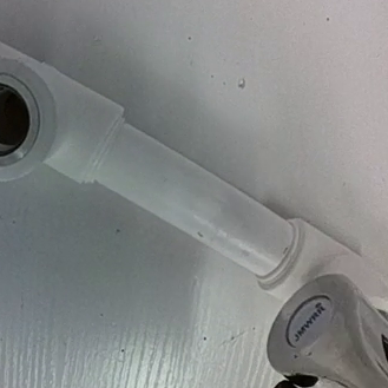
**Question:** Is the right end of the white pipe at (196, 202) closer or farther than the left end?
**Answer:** Farther

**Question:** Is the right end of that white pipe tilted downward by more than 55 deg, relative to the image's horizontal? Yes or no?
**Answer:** No

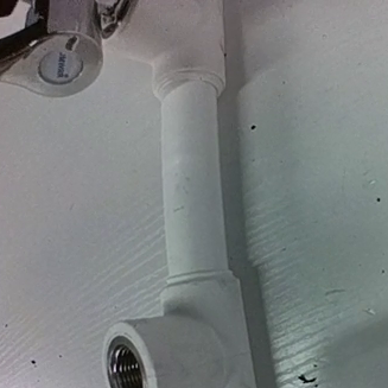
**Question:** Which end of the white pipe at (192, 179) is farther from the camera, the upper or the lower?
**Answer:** Upper

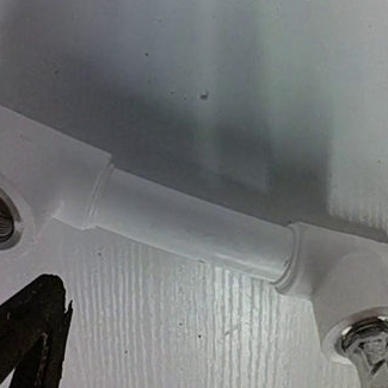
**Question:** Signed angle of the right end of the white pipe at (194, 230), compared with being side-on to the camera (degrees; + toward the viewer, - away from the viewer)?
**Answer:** -7

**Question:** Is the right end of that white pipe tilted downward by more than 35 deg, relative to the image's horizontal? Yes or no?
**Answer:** No

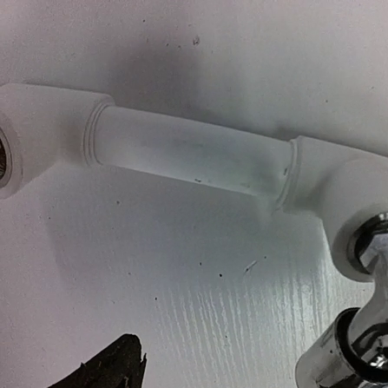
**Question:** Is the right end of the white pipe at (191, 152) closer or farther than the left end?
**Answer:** Closer

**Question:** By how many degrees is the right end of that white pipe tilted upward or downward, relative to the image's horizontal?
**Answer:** Down by 13 deg

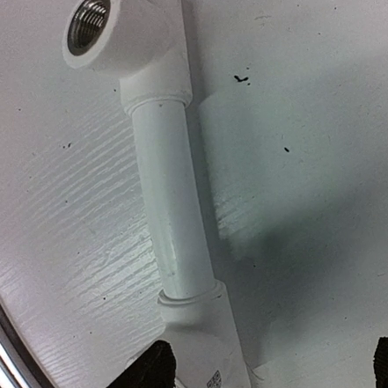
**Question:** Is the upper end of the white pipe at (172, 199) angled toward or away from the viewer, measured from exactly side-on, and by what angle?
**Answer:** 0 deg

